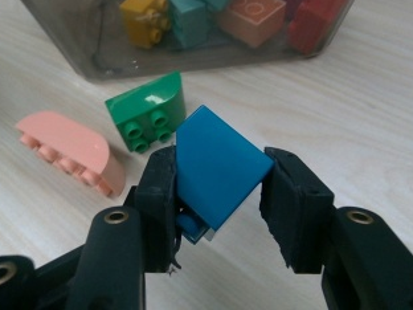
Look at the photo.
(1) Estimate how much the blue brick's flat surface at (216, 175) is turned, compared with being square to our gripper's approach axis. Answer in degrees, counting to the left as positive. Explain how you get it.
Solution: Normal (right, down, forward): [-0.11, -0.30, -0.95]
Fingers: [-0.04, -0.32, 0.95]
Result: 10
